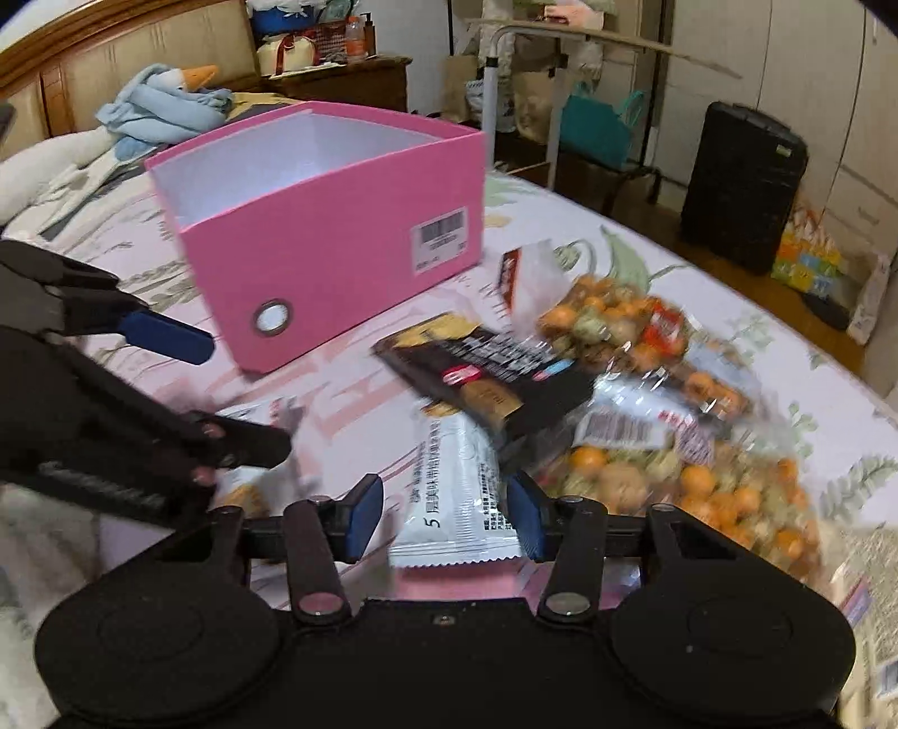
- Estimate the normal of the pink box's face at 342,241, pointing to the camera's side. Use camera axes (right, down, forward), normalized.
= [0.63, 0.56, -0.53]
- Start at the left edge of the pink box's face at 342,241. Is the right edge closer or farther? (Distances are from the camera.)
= farther
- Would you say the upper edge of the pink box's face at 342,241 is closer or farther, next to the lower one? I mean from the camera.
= closer
